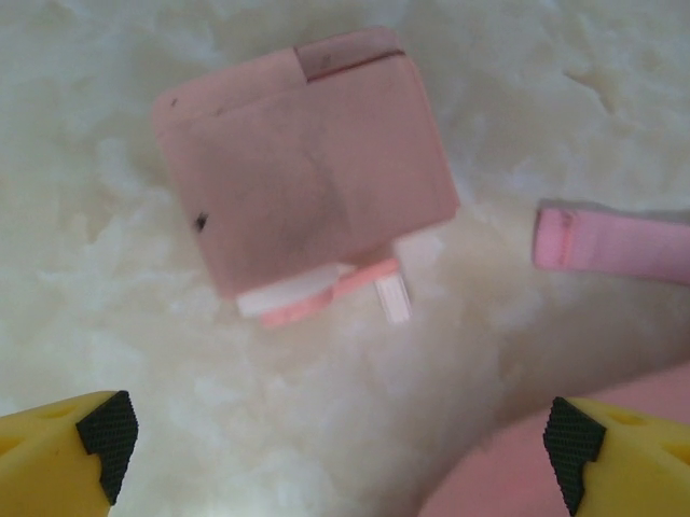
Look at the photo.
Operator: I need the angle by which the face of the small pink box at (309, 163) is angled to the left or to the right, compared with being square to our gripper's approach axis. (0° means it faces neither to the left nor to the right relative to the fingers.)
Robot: 7 deg right
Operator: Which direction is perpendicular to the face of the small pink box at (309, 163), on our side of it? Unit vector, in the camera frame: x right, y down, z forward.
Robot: [0.12, 0.04, -0.99]
